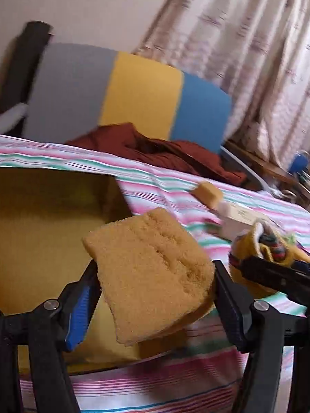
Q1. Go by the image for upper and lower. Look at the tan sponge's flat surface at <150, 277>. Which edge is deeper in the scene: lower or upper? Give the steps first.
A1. Normal (right, down, forward): [0.11, -0.73, -0.67]
Result: Upper

